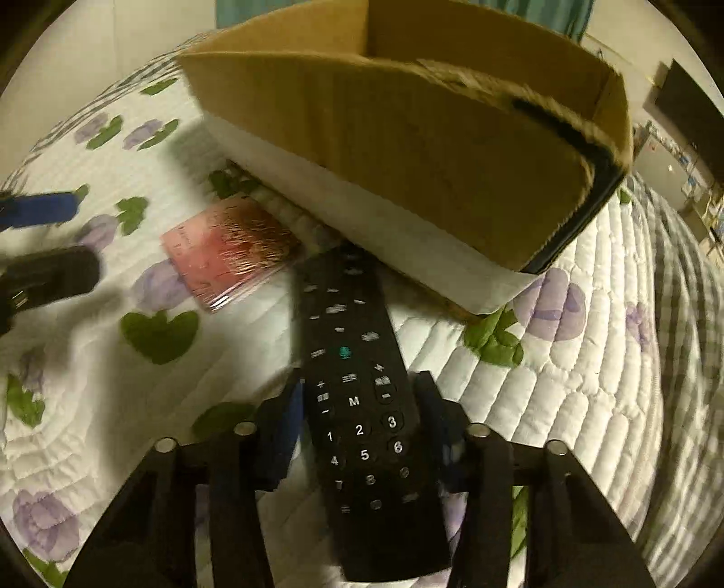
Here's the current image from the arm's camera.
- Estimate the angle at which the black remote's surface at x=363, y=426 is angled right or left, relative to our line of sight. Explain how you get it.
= Normal (right, down, forward): (-0.12, -0.59, -0.80)
Result: Left by 7°
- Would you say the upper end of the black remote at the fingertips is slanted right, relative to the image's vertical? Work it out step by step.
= Ends: upper x=323, y=249; lower x=408, y=579
Result: No
